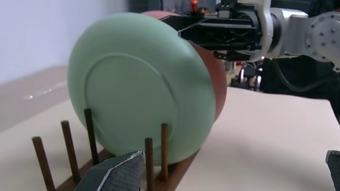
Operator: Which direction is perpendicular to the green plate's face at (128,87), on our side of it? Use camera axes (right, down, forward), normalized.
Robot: x=-0.37, y=0.31, z=-0.88
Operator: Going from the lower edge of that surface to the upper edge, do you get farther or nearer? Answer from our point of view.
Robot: Nearer
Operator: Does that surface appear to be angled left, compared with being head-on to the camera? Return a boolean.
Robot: True
